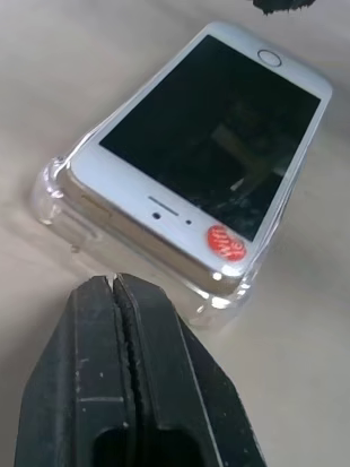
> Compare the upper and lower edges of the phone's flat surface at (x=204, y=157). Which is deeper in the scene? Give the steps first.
Normal (right, down, forward): x=0.40, y=-0.60, z=-0.69
Result: the upper edge
